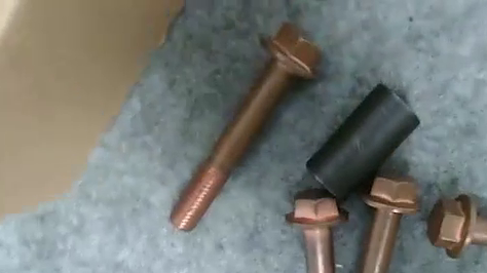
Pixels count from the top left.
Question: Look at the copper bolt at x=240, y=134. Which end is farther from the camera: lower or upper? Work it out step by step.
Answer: Ends: upper x=305, y=35; lower x=177, y=228
Axis, lower to upper (right, down, forward): (0.55, -0.80, -0.25)
Result: Lower

